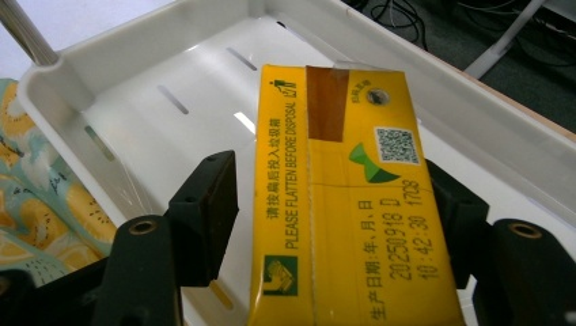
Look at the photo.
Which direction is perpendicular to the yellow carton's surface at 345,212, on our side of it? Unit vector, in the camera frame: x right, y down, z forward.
(0.07, -0.48, -0.87)
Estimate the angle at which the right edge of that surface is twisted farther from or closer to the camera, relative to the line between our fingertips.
3° farther from the camera
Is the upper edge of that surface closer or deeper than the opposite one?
deeper
